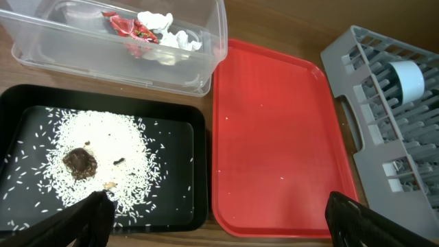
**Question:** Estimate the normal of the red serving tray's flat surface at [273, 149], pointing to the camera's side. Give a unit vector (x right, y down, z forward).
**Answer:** x=0.33, y=-0.44, z=-0.84

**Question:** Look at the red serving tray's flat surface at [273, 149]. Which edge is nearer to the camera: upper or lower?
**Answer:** lower

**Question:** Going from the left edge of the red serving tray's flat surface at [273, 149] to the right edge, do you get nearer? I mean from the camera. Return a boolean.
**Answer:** false

